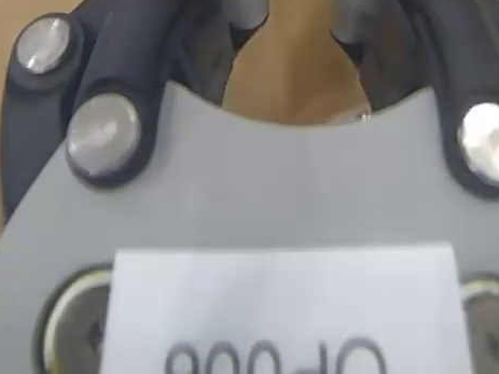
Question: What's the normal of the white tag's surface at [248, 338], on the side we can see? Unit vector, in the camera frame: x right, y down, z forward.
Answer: (-0.03, -0.32, -0.95)

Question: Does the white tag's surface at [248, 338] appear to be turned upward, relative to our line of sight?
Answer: Yes.

